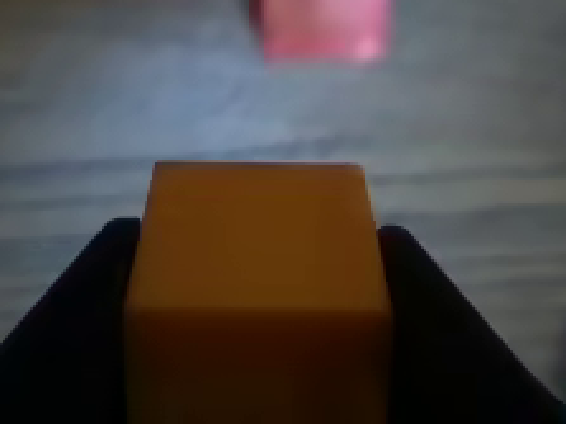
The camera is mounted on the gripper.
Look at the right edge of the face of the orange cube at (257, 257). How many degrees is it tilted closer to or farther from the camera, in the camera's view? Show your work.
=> Normal (right, down, forward): x=0.07, y=-0.79, z=-0.61
Result: 5° farther
